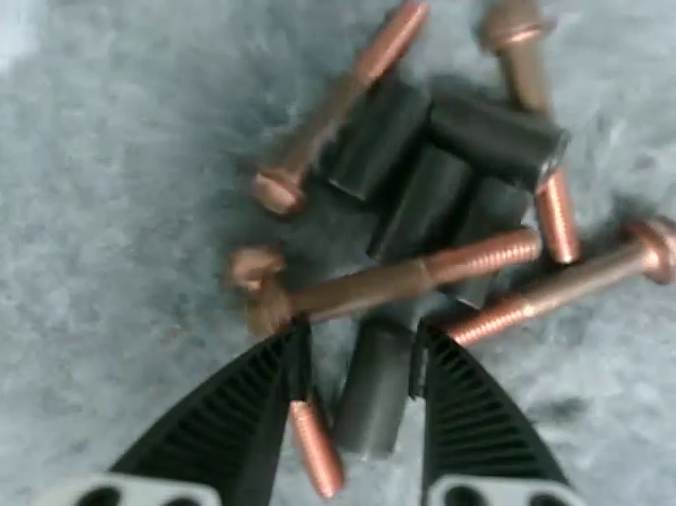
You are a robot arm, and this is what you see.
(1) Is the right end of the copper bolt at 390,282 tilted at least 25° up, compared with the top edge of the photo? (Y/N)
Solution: N
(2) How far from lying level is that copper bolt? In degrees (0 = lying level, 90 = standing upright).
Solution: 7°.
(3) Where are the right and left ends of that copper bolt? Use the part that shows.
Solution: 540,242 and 248,320
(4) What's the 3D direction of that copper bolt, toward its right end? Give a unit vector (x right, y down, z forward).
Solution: x=0.95, y=-0.27, z=-0.14
